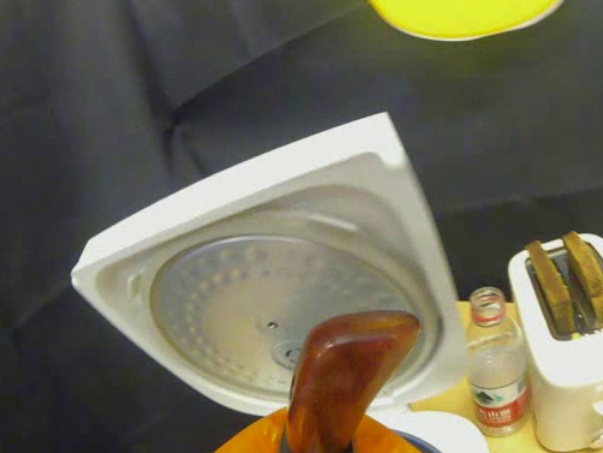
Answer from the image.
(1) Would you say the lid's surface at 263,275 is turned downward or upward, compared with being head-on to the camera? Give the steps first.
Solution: Normal (right, down, forward): x=-0.08, y=0.57, z=-0.82
Result: Down
